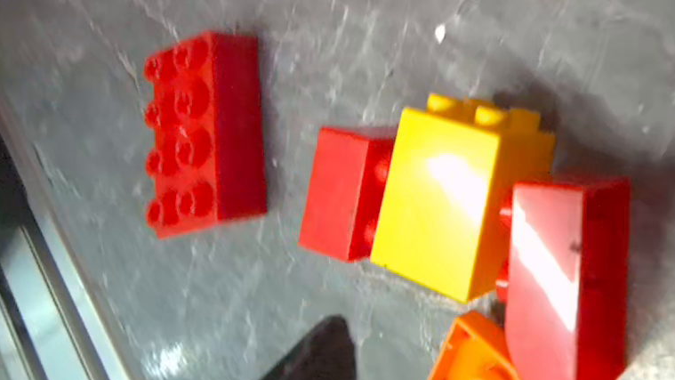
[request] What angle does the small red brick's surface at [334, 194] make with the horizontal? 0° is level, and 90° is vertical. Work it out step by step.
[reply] Normal (right, down, forward): (-0.71, 0.05, -0.70)
Up: (-0.72, 0.04, -0.70)
Result: 1 degree
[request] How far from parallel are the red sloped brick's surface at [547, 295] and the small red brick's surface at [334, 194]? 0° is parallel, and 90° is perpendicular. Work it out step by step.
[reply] Normal (right, down, forward): (-0.70, 0.05, -0.71)
Other normal: (-0.71, 0.05, -0.70)
Result: 1 degree
